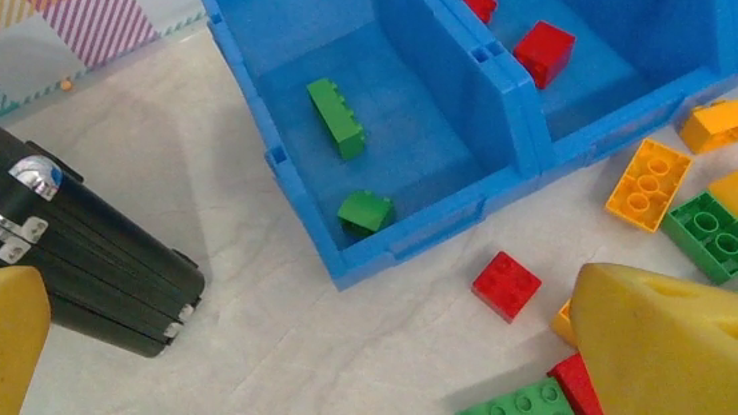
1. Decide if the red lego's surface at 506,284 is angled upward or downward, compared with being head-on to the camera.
up
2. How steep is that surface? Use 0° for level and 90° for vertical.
2°
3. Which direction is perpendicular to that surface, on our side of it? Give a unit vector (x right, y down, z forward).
x=-0.13, y=-0.34, z=-0.93
